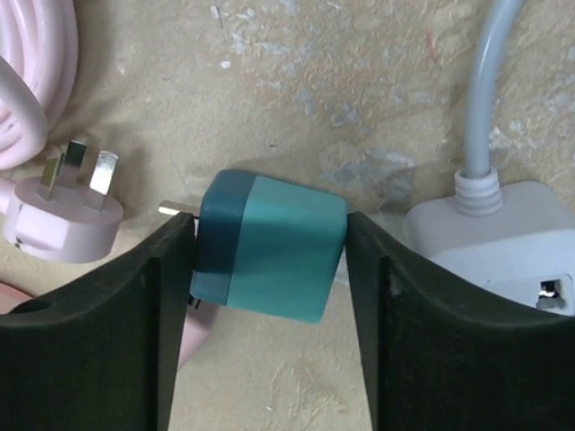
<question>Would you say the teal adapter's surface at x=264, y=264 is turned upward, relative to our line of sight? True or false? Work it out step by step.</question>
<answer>Normal (right, down, forward): x=-0.04, y=0.38, z=-0.92
Result: false</answer>
